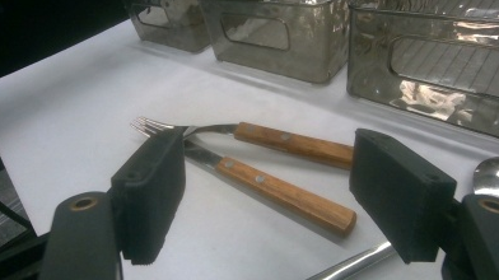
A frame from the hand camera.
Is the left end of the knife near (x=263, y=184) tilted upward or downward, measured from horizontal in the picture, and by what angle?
25 degrees upward
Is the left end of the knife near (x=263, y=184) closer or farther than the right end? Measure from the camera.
farther
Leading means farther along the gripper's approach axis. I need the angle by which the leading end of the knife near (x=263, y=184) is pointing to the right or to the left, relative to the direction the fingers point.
49 degrees to the left
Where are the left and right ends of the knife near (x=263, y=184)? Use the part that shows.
(x=182, y=146) and (x=353, y=226)
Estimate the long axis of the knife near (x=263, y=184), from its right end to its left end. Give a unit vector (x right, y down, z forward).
[-0.78, -0.28, 0.57]
